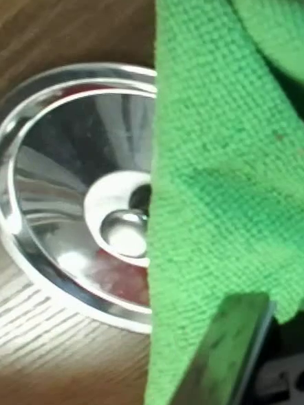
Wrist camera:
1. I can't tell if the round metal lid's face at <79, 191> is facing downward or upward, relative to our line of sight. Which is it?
down
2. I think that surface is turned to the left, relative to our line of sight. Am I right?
yes
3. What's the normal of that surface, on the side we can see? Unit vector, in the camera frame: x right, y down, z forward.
[-0.44, 0.49, -0.76]
